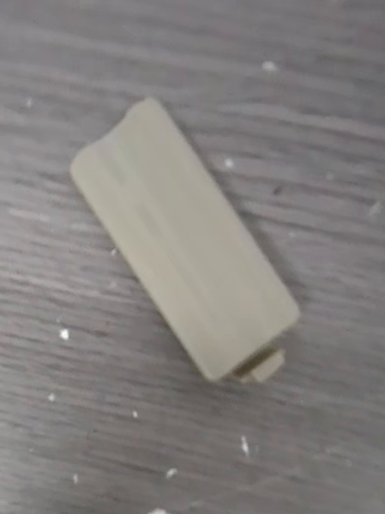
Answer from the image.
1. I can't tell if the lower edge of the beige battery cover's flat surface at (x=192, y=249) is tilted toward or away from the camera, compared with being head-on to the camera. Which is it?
Toward
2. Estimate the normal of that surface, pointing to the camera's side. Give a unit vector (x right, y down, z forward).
x=0.04, y=-0.29, z=-0.96
